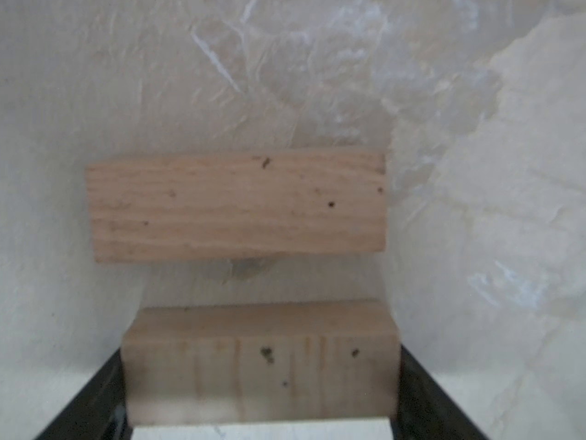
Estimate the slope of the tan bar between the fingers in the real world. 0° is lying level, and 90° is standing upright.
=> 1 deg
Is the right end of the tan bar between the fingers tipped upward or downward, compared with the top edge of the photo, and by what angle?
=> 0 deg
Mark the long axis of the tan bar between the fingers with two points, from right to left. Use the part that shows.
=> (404,368) and (117,369)
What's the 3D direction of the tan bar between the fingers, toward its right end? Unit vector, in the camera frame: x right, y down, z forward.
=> [1.00, -0.03, 0.06]
